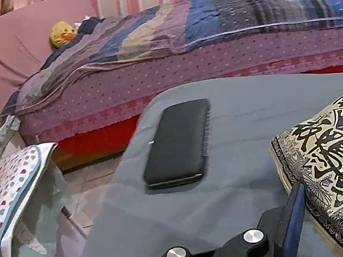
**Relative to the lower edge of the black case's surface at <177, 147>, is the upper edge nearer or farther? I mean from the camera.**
Farther

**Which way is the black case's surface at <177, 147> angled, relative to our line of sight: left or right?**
Left

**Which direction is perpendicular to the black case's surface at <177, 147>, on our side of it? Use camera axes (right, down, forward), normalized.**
(-0.35, -0.77, -0.53)

